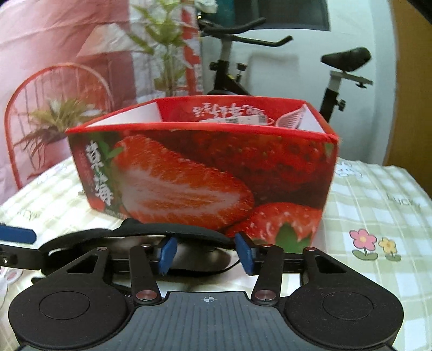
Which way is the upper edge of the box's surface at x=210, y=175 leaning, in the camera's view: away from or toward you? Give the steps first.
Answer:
Normal (right, down, forward): (-0.33, 0.45, -0.83)
Result: Toward.
